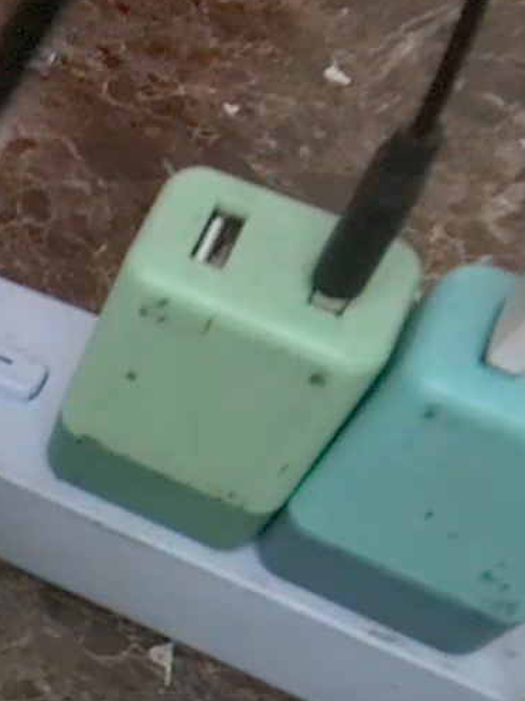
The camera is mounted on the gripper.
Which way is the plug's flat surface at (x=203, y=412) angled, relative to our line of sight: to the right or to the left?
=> To the left.
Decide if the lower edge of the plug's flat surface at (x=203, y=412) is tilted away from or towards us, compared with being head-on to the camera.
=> Away from us.
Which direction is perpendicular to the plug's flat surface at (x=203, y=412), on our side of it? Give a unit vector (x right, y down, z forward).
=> [-0.25, 0.61, -0.76]
